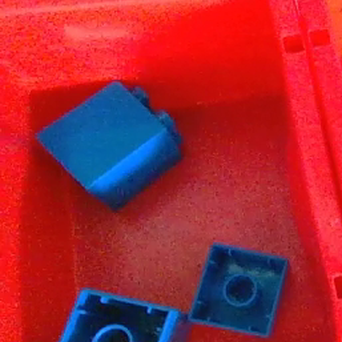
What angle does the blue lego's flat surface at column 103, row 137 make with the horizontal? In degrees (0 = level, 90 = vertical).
2 degrees
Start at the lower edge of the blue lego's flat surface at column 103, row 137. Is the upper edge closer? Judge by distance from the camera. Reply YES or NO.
NO
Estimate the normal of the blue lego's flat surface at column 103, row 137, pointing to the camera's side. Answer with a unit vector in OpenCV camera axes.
(-0.22, -0.34, -0.91)
